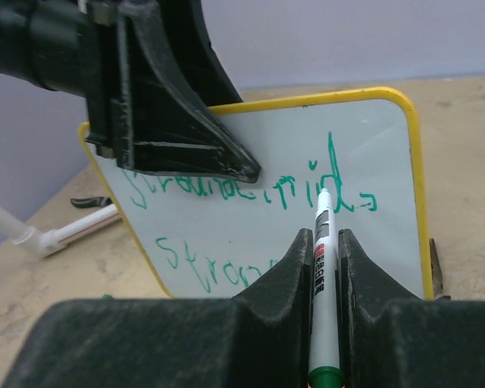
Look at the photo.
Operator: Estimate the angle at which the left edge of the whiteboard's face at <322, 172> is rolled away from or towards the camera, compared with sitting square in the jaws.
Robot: 19 degrees away from the camera
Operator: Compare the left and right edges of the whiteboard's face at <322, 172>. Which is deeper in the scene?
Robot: The left edge
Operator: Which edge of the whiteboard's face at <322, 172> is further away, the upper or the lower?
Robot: The lower edge
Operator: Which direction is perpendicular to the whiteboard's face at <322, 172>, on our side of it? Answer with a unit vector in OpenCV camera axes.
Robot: x=-0.52, y=0.45, z=-0.73
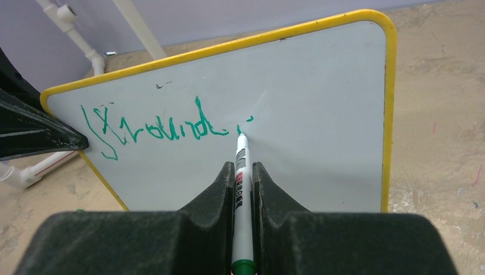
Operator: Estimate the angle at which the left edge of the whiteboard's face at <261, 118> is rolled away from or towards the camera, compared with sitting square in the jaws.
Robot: 14 degrees away from the camera
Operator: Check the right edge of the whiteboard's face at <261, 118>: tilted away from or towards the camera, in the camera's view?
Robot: Towards the camera
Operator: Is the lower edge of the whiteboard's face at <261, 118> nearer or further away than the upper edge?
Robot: Further away
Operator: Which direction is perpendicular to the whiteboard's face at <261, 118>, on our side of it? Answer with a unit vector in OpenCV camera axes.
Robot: x=-0.26, y=0.53, z=-0.80
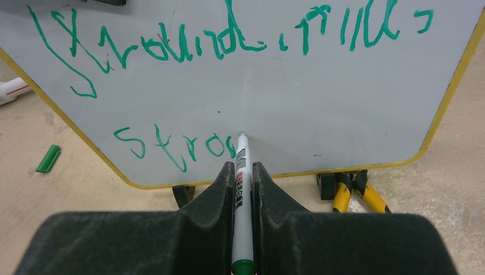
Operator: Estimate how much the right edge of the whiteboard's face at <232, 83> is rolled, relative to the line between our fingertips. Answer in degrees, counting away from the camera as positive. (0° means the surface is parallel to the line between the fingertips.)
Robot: -5
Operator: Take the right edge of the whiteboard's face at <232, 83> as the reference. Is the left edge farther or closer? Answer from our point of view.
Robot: Farther
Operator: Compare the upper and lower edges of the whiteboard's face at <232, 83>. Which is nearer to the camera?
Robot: The upper edge
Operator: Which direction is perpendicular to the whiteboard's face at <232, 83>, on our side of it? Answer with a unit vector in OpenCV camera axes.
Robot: x=-0.09, y=0.69, z=-0.72
